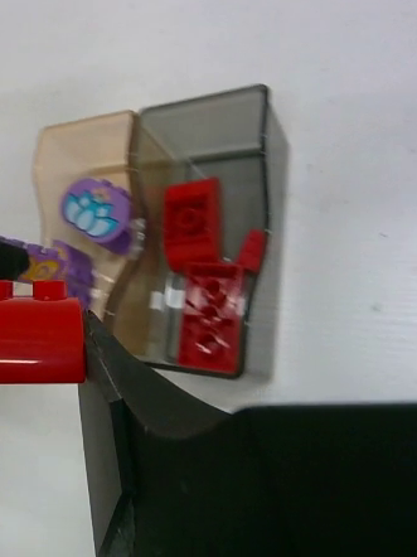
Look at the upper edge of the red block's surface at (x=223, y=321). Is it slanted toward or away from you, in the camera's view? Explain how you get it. Normal (right, down, forward): x=-0.33, y=-0.32, z=-0.89
Result: away from me
